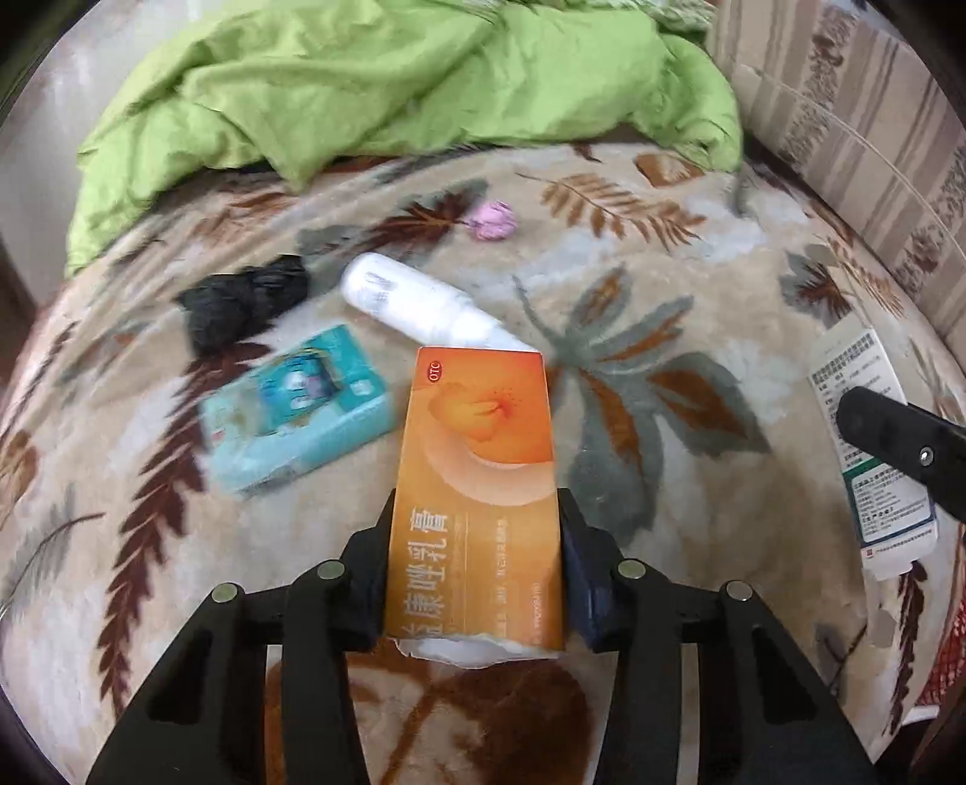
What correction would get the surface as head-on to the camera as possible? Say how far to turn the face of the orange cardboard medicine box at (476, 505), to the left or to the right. turn it left by 6°
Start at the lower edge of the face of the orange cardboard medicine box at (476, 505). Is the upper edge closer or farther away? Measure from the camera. farther away
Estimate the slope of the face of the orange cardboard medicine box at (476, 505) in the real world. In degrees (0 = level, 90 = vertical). 7°
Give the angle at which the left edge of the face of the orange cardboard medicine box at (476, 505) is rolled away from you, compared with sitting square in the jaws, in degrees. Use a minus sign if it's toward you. -5
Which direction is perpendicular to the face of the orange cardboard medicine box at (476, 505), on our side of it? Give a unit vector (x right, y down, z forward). [0.11, -0.61, -0.78]
